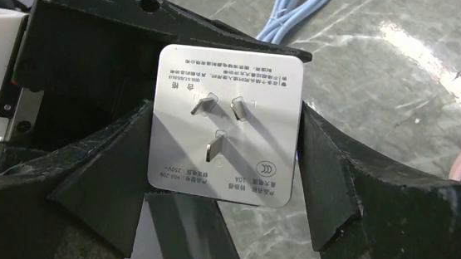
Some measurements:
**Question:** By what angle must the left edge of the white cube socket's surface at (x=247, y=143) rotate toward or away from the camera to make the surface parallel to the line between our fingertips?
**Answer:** turn it toward the camera by 9 deg

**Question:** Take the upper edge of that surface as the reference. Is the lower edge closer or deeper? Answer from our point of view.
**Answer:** deeper

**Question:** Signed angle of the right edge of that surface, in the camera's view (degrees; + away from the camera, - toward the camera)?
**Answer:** -8

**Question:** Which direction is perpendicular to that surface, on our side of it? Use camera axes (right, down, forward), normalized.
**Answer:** (-0.18, 0.12, -0.98)

